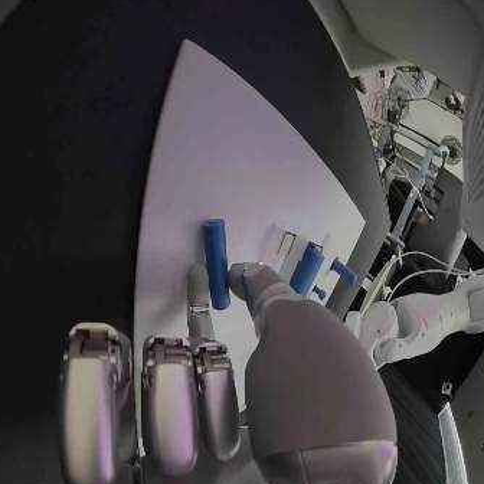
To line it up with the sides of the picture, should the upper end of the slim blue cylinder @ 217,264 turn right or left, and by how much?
Turn it right by 6 degrees.
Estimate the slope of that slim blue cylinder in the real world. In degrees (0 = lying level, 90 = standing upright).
11 degrees.
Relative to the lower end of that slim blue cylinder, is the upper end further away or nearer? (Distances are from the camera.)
Nearer.
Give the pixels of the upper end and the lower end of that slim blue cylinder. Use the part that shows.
212,219 and 222,309
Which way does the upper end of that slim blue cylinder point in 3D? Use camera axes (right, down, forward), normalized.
[-0.07, -0.95, -0.31]
